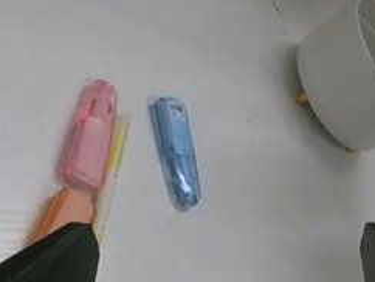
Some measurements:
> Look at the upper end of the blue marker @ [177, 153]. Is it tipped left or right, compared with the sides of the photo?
left
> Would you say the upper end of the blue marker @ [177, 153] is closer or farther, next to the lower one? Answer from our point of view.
farther
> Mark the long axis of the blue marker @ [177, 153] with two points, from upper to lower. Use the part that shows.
[166, 95] and [188, 211]
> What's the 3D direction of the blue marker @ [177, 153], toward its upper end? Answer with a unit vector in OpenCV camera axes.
(-0.18, -0.92, 0.34)
